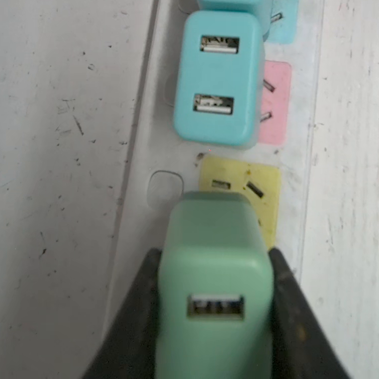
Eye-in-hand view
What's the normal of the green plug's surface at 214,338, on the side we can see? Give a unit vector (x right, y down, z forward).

[-0.04, 0.26, -0.96]

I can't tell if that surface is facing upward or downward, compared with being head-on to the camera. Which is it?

downward

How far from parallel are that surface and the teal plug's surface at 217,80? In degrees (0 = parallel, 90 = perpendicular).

14 degrees

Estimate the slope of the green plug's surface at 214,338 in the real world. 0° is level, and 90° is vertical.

13 degrees

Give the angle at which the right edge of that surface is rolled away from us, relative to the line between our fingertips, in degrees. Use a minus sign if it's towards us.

1

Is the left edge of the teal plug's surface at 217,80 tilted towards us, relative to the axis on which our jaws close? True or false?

false

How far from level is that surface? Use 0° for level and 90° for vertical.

2 degrees

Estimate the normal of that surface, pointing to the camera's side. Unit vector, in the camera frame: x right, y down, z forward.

[-0.21, 0.08, -0.98]

